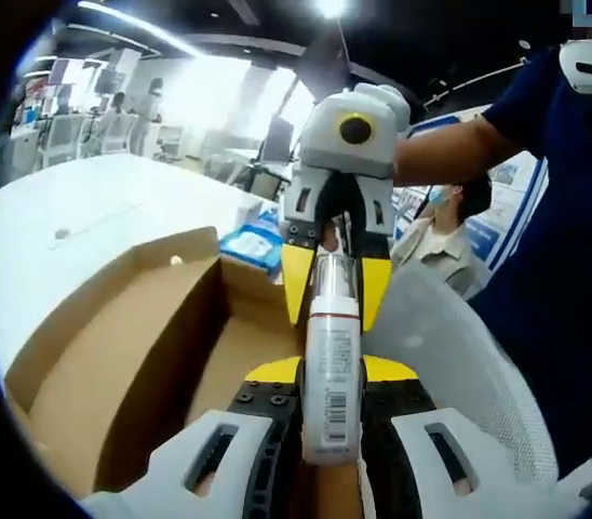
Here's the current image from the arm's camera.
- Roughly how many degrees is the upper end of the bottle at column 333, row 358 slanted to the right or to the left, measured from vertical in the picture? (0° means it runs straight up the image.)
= 2° to the right
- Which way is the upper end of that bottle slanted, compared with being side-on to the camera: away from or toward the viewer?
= away from the viewer
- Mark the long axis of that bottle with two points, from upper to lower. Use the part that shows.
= column 337, row 247 and column 329, row 466
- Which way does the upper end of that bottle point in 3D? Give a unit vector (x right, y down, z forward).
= [0.13, -0.79, 0.60]
